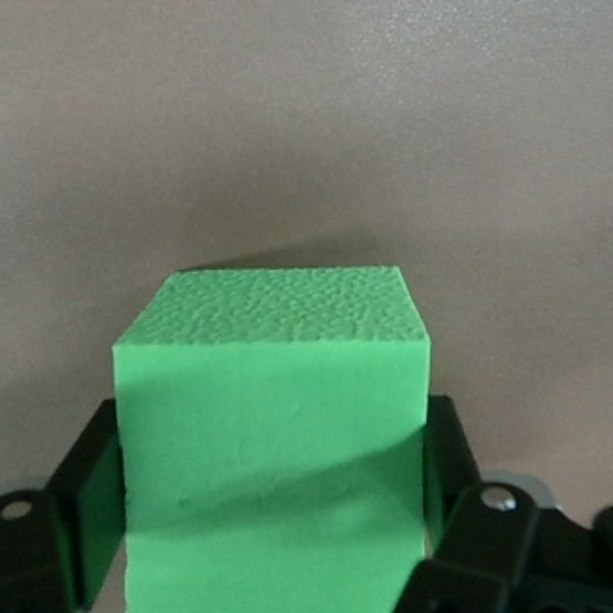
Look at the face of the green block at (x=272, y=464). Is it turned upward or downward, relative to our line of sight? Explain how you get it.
Normal (right, down, forward): x=0.01, y=0.32, z=-0.95
Result: down
